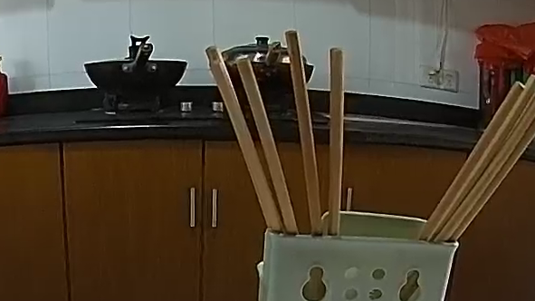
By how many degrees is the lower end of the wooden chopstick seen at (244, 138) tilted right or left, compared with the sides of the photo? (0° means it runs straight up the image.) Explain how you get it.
Ends: lower (276, 232); upper (209, 46)
Result: 20 degrees right
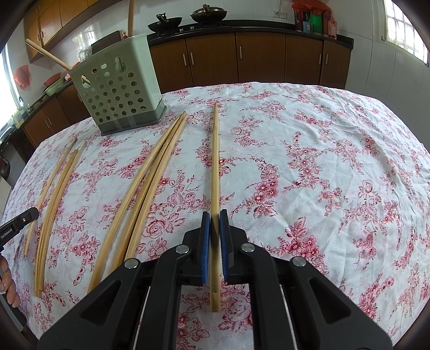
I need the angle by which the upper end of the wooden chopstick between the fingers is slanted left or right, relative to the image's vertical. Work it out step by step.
Ends: upper (215, 102); lower (214, 312)
Result: 0 degrees
